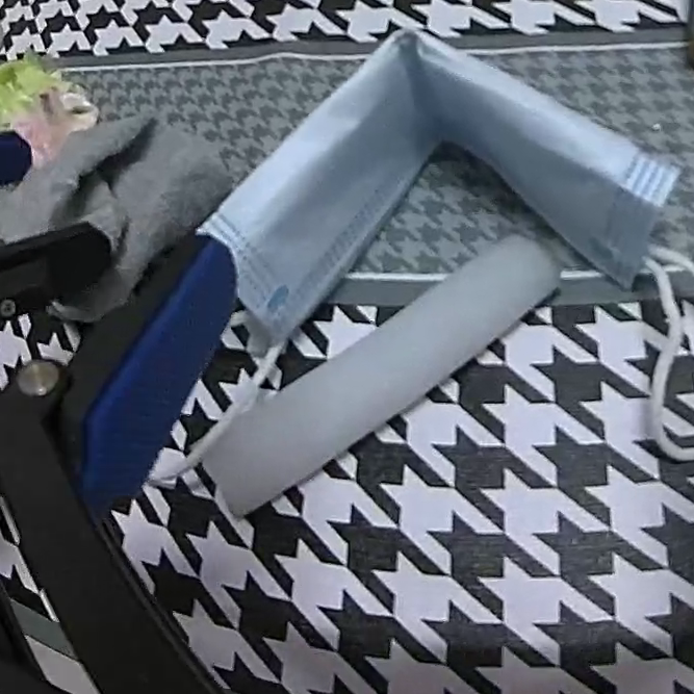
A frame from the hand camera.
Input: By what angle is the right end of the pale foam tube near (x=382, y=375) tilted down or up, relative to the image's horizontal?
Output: 35° up
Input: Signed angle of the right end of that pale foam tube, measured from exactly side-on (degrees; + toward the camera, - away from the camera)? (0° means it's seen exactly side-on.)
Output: -4
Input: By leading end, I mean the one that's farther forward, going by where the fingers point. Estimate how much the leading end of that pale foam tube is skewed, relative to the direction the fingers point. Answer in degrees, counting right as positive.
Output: 52
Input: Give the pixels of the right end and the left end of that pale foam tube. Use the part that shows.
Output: (x=548, y=249) and (x=210, y=487)
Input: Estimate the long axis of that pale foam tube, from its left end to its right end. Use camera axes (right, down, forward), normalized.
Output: [0.81, -0.58, 0.05]
